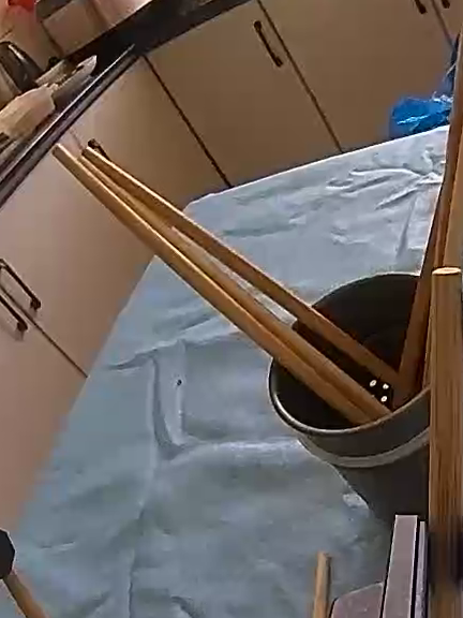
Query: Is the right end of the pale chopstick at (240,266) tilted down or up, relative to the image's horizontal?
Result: down
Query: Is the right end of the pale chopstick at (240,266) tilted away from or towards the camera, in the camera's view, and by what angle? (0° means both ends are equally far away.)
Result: 5° away
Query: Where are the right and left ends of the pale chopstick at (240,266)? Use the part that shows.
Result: (399,380) and (84,151)
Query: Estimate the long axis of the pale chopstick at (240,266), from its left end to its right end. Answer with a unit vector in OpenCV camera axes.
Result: [0.82, 0.57, 0.10]
